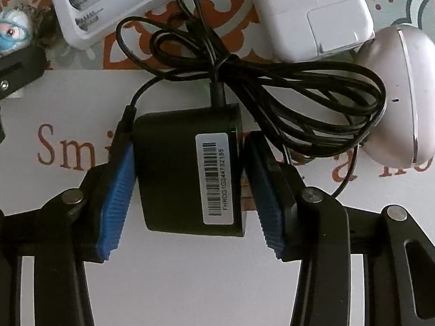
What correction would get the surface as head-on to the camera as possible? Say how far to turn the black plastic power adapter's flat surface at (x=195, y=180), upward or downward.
Turn it up by 23°
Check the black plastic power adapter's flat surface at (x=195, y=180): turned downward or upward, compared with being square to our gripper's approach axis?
Up
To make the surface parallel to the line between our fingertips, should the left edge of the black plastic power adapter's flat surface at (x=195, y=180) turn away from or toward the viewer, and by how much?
Turn it toward the viewer by 13°
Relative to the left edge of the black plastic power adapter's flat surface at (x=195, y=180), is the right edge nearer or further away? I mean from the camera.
Nearer
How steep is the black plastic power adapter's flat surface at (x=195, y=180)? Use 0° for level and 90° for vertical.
8°
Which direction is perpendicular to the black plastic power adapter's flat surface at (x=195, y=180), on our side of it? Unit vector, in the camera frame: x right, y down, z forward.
(-0.14, 0.33, -0.93)
